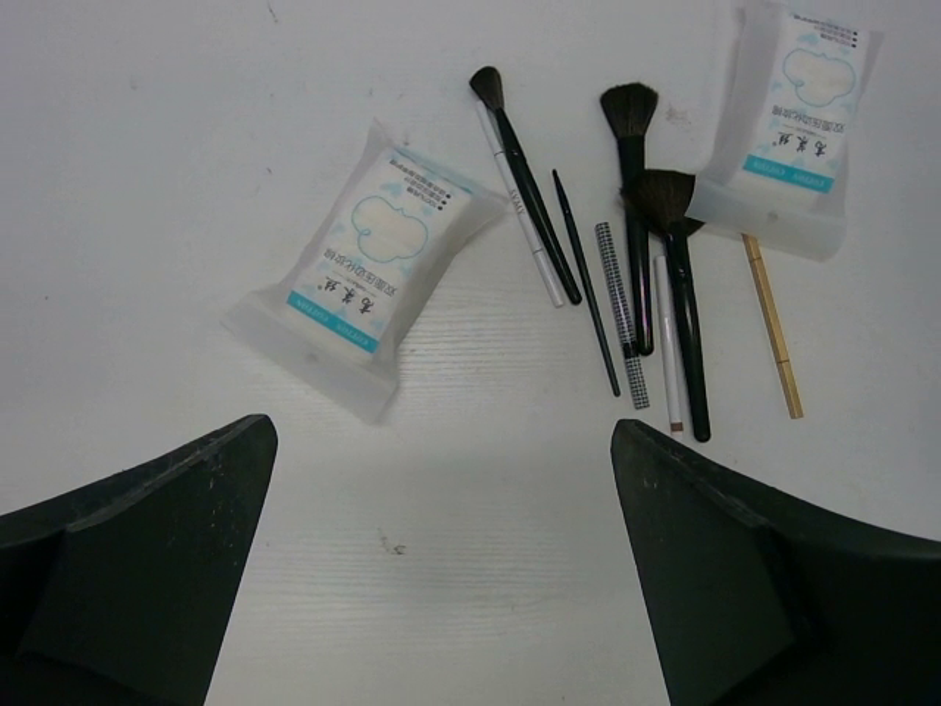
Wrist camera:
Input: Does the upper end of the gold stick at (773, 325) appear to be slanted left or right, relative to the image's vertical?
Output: left
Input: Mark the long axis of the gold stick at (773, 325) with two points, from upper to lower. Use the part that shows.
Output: (749, 234) and (797, 418)
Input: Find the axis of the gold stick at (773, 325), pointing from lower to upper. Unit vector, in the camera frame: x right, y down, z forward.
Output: (-0.22, -0.97, 0.08)
